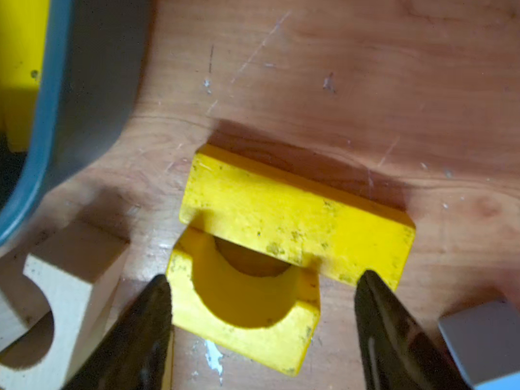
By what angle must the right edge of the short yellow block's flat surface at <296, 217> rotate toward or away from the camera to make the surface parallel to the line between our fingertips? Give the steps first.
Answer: Normal (right, down, forward): (-0.15, 0.36, -0.92)
Line between the fingertips: (1.00, 0.01, -0.03)
Result: turn it away from the camera by 7 degrees
